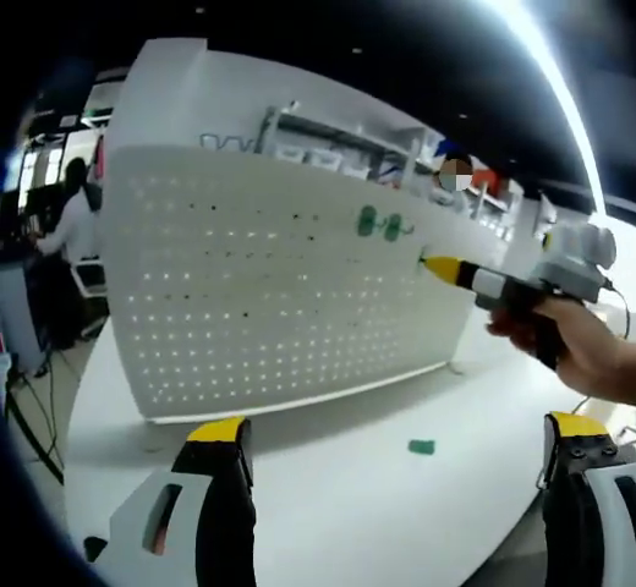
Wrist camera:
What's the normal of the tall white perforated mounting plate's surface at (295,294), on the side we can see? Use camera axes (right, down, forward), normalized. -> x=0.40, y=0.37, z=-0.84
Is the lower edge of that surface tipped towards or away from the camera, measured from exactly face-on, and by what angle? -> 23° away.
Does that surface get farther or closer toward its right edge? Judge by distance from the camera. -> Farther.
